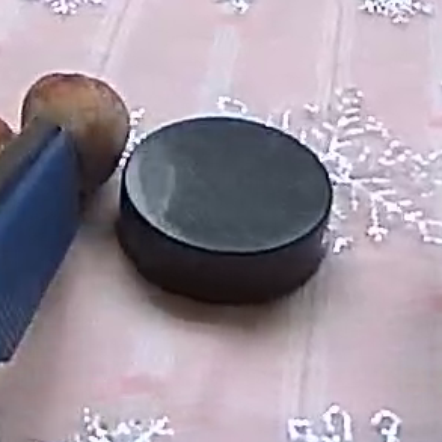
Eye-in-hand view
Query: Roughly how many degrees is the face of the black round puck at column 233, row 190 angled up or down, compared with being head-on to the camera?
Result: Up by 49°
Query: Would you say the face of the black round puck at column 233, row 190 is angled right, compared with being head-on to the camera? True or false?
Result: True
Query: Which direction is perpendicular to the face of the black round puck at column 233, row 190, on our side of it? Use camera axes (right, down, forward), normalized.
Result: (0.13, -0.73, -0.67)
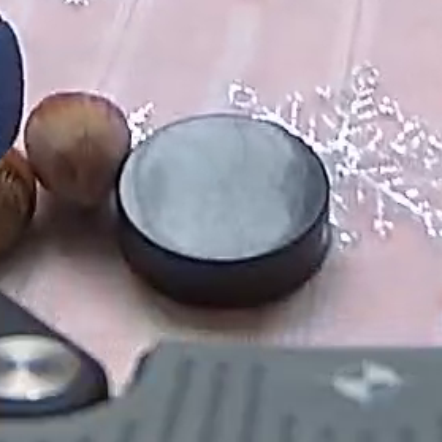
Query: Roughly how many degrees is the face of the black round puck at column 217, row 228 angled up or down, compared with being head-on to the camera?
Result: Up by 43°
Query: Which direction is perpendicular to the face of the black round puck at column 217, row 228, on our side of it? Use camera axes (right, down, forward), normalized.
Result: (-0.03, -0.68, -0.73)
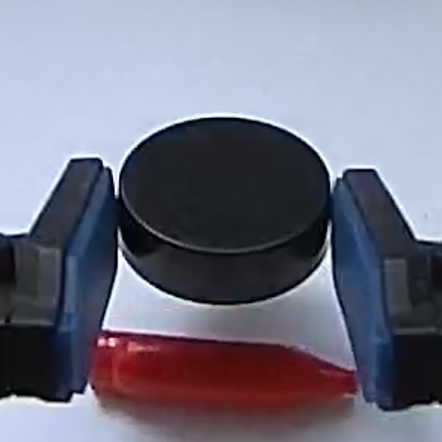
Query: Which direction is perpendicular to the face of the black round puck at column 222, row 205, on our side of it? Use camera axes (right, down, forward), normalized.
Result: (-0.02, -0.66, -0.75)
